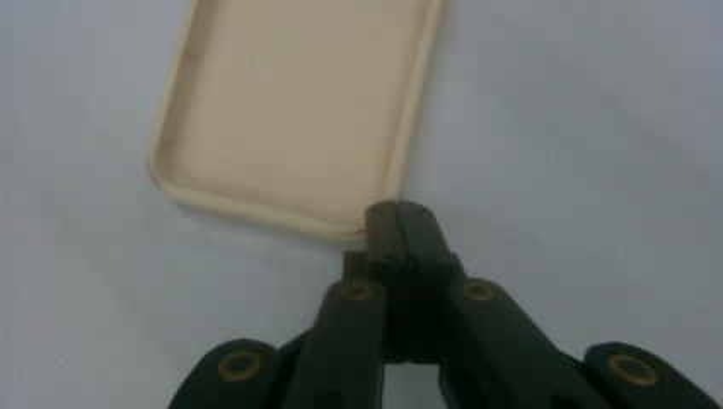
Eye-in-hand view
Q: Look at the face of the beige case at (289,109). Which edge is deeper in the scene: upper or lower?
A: upper
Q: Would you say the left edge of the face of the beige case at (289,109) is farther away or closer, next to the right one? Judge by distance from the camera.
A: farther away
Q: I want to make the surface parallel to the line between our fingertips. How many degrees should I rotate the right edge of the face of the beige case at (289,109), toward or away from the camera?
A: turn it 6 degrees away from the camera
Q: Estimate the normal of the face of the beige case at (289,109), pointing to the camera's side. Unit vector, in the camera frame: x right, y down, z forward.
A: (-0.10, -0.08, -0.99)
